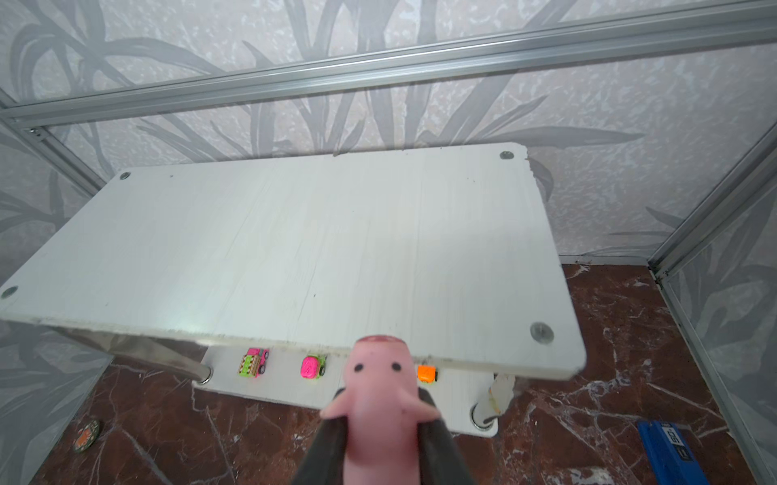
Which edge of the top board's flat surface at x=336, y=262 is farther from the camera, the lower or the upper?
Upper.
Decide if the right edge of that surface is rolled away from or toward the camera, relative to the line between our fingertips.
Toward.
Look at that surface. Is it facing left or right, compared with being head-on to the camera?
Left.
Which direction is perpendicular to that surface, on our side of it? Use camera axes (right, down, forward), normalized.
[-0.14, -0.62, -0.77]
